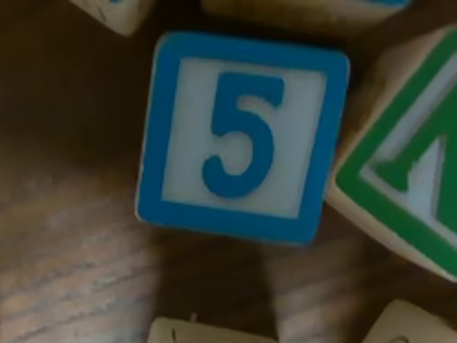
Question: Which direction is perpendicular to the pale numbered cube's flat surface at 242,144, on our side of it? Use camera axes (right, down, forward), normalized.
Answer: x=0.10, y=0.04, z=-0.99

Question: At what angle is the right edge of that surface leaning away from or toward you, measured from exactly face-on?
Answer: 7 degrees away.

